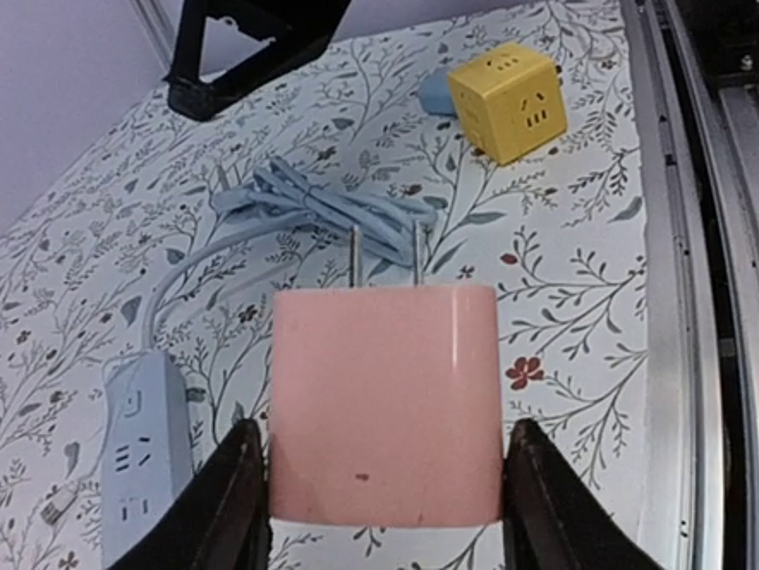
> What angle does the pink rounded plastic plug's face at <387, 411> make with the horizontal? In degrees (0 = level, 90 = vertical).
33°
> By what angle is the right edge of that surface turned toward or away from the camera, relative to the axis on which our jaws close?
9° toward the camera
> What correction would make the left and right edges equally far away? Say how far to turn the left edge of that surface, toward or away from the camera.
turn it 9° toward the camera
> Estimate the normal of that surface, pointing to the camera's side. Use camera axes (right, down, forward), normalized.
(-0.17, -0.22, -0.96)
